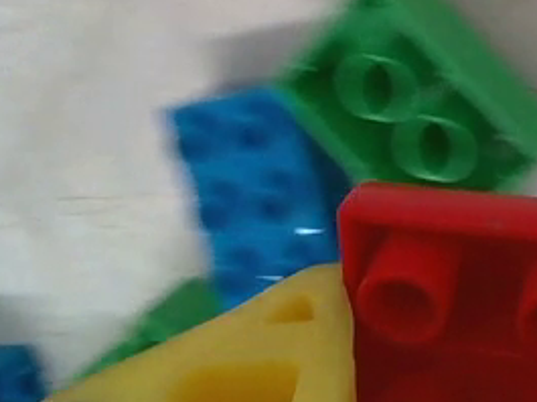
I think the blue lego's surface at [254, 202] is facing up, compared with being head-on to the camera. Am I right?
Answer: no
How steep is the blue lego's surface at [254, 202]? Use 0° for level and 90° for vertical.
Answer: 1 degree
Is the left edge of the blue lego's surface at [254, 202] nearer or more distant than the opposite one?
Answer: more distant
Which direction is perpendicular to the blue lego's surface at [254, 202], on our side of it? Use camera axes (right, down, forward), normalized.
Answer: [-0.52, 0.40, -0.75]
